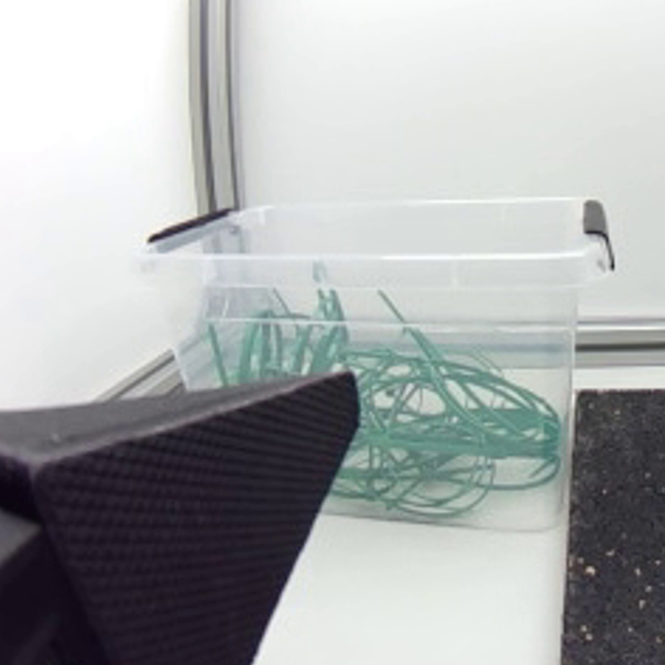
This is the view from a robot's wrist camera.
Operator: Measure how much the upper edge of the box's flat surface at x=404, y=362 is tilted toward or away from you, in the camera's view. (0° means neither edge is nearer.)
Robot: 28° toward.
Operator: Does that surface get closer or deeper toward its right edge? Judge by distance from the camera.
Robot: Closer.
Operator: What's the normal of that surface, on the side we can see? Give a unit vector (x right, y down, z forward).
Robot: x=-0.38, y=0.41, z=-0.83
